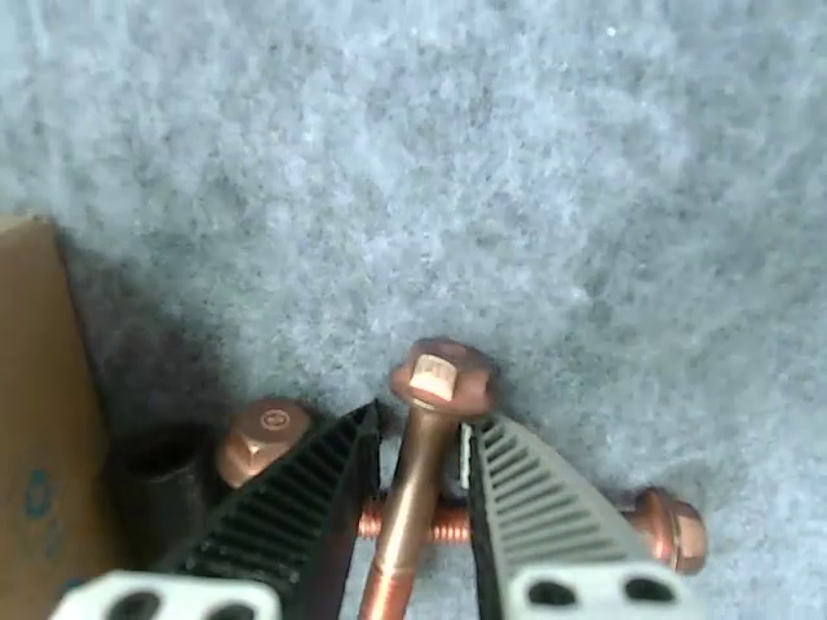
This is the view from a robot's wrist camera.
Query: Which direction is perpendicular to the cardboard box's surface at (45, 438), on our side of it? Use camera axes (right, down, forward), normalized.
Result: (1.00, -0.07, 0.04)
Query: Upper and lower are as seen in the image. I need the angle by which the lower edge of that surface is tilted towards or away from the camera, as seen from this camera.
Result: 3 degrees towards
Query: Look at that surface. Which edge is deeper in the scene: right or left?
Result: right
